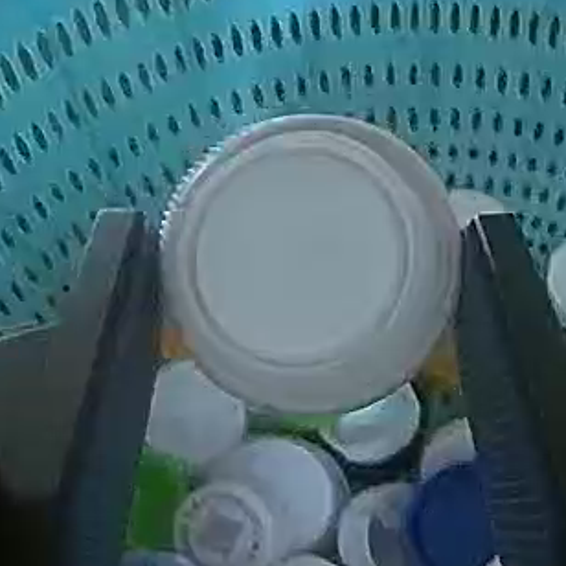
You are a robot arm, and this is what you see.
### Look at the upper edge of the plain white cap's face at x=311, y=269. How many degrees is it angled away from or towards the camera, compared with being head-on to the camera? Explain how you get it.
Normal (right, down, forward): x=-0.04, y=0.01, z=-1.00
Result: 0°

